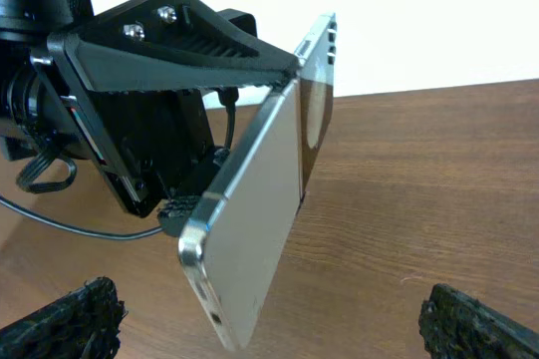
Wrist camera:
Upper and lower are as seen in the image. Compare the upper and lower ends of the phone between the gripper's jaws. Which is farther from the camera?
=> Upper
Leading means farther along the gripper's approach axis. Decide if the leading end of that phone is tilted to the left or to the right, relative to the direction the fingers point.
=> Right
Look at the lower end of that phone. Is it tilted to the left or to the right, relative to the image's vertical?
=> Left
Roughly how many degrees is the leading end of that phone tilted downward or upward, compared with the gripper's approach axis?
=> 21 degrees up
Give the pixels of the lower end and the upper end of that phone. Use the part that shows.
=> (184,327) and (347,21)
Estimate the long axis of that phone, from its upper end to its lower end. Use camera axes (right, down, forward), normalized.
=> x=-0.35, y=0.67, z=-0.65
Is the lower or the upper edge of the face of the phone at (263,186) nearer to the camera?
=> Upper
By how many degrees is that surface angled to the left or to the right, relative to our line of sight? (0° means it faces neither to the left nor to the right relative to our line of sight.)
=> 70 degrees right
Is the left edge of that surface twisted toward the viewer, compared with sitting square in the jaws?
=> Yes
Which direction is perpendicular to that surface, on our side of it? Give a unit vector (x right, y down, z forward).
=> x=0.93, y=0.15, z=-0.33
